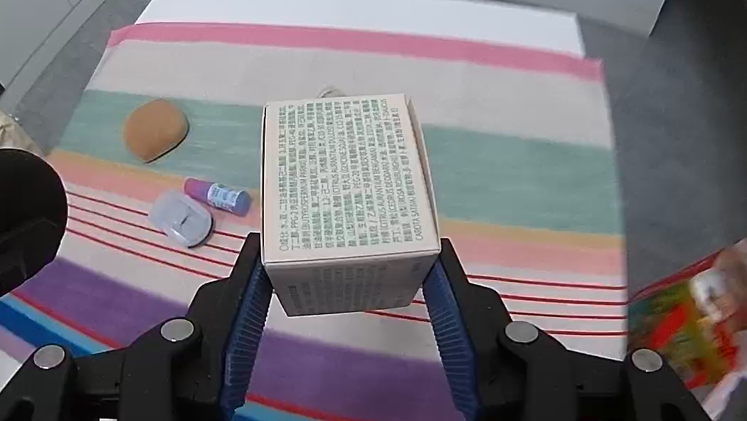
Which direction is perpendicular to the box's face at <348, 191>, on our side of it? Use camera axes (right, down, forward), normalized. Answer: [0.06, -0.44, -0.89]
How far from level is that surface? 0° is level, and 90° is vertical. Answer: 6°.
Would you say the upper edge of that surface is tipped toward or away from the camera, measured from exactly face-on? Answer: Away.
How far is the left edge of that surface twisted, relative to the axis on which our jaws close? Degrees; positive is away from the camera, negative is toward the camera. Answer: 0
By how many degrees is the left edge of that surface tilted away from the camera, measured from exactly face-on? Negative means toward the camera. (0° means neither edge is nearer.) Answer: -1
